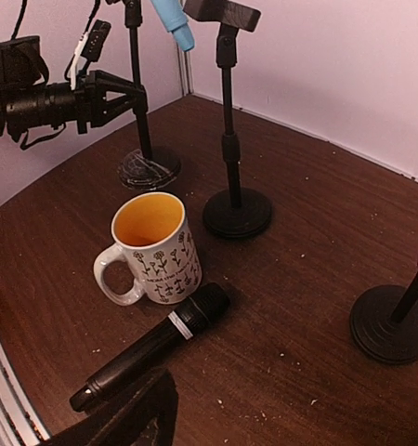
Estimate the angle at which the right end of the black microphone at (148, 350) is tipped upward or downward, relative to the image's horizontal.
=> 37° up
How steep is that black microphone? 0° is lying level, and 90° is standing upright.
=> 5°
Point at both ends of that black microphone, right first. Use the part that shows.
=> (225, 292) and (72, 407)
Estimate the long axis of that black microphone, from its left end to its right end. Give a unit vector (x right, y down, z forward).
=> x=0.81, y=-0.53, z=0.25
